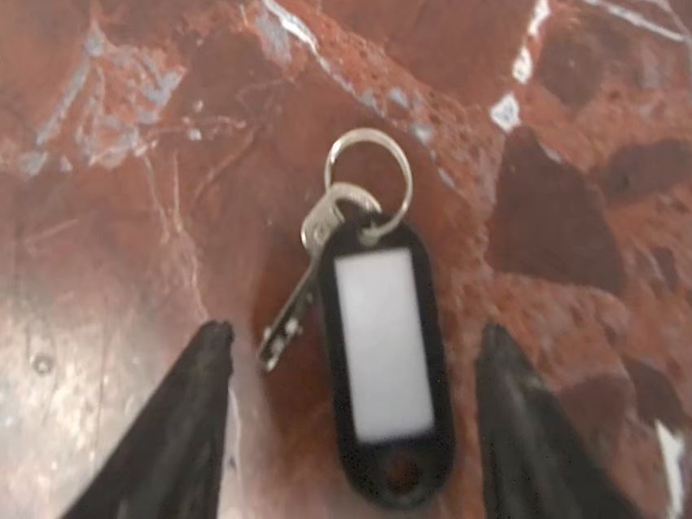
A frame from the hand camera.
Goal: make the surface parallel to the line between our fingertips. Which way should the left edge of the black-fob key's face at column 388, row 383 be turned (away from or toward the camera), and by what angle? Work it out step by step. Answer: Normal (right, down, forward): (-0.04, 0.23, -0.97)
Line between the fingertips: (1.00, -0.01, 0.01)
Result: Turn it toward the camera by 3 degrees
